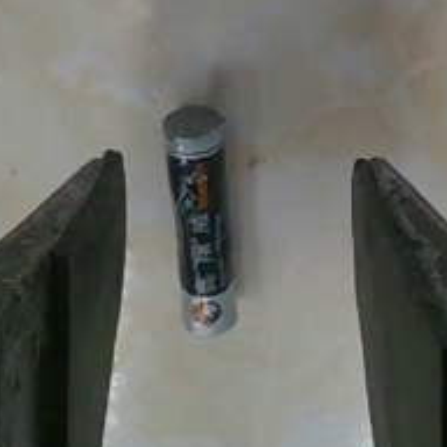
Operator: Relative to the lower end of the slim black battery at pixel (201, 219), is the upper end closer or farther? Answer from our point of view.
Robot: closer
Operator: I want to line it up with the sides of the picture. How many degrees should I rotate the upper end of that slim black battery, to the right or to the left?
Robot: turn it 4° right
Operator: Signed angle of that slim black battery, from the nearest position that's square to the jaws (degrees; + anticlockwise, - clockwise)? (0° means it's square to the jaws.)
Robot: 3
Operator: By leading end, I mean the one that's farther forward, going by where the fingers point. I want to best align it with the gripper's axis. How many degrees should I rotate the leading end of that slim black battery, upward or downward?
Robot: turn it 69° down
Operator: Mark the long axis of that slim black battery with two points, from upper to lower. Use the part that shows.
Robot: (192, 105) and (210, 336)
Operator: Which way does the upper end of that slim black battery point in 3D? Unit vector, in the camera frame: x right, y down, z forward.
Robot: (-0.05, -0.77, -0.63)
